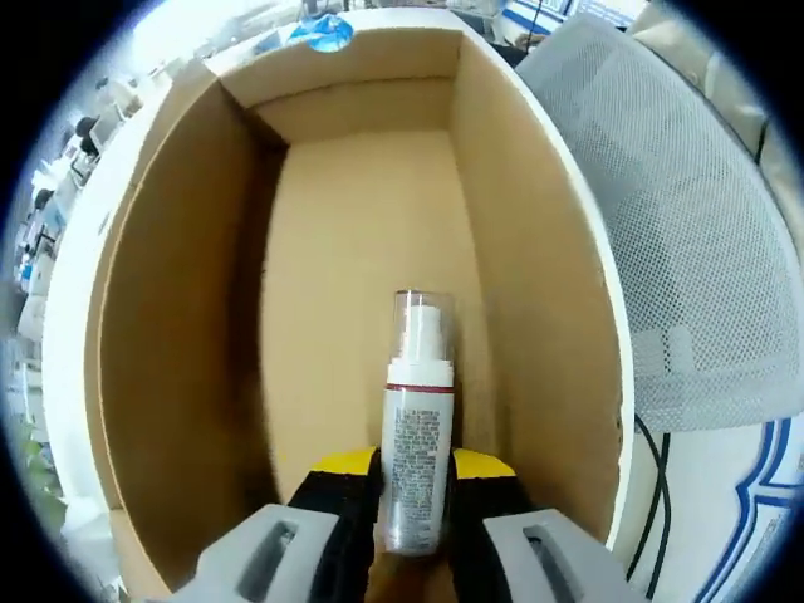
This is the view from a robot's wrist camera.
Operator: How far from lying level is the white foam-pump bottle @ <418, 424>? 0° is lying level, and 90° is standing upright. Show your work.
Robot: Ends: upper <425, 291>; lower <409, 555>
Axis, lower to upper (right, down, forward): x=0.07, y=-0.94, z=0.33
Up: x=-0.01, y=-0.26, z=-0.97
Result: 5 degrees
